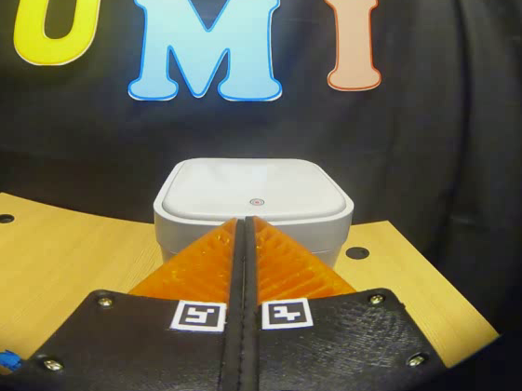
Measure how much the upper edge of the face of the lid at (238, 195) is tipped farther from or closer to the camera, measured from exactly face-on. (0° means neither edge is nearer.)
farther by 62°

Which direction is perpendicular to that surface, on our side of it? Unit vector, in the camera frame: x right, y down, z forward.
(0.01, -0.89, -0.46)

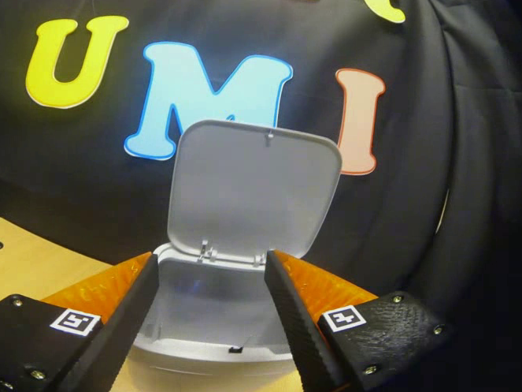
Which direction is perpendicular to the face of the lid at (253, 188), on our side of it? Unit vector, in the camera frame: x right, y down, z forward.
(0.15, 0.46, -0.87)

